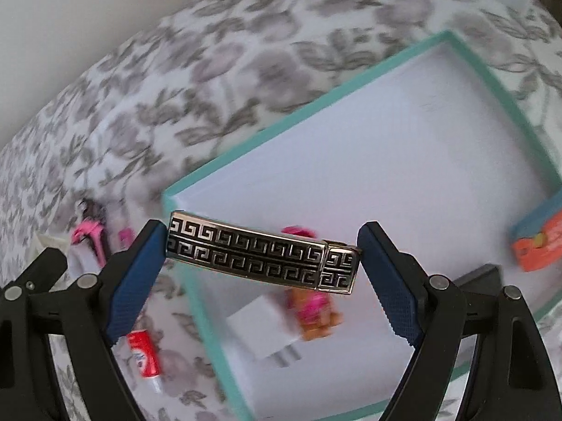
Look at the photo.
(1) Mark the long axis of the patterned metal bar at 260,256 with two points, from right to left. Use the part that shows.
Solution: 356,273 and 166,231
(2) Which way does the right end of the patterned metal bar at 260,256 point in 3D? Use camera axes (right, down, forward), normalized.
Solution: (0.98, 0.21, 0.00)
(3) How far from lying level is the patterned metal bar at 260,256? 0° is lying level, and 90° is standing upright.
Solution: 20 degrees
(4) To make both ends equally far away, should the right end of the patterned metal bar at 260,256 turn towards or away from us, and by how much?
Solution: turn it away from us by 2 degrees
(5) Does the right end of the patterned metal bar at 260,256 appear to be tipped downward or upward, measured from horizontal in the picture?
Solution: downward
